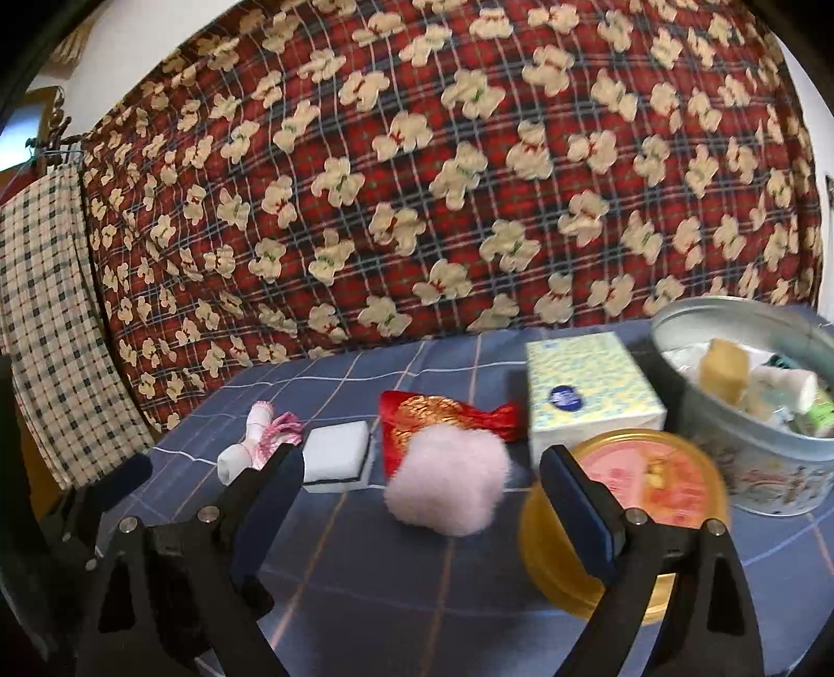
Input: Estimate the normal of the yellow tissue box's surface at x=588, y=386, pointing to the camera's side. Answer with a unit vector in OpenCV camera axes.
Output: x=-0.25, y=-0.90, z=-0.37
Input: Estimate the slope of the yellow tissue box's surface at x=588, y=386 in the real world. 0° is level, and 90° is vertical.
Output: 2°
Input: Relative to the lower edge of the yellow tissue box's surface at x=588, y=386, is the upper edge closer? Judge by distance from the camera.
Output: nope
